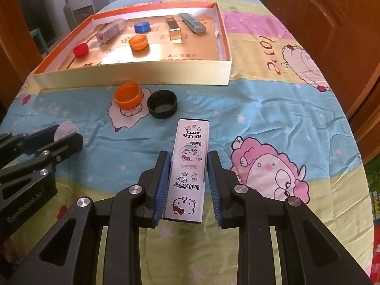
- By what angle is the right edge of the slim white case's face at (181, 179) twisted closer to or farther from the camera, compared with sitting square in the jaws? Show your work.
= Normal (right, down, forward): x=-0.01, y=-0.43, z=-0.90
Line between the fingertips: x=1.00, y=0.00, z=0.00
Result: 1° closer
